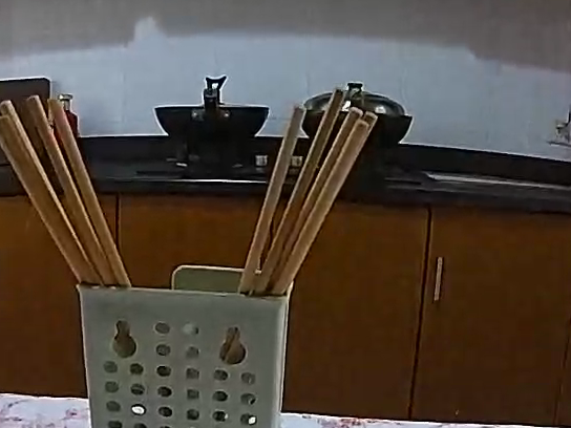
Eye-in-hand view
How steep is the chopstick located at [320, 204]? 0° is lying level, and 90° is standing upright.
61°
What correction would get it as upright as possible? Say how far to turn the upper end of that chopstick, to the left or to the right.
turn it 21° left
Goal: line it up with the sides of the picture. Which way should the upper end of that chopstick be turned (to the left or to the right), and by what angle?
turn it 25° left
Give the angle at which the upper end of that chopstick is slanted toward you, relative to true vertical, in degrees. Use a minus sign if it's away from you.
22
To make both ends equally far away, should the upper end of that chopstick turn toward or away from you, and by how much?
turn it 27° away from me
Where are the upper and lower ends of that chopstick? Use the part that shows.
[365, 111] and [276, 299]
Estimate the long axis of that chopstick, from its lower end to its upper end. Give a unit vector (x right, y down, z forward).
[0.36, -0.81, -0.47]
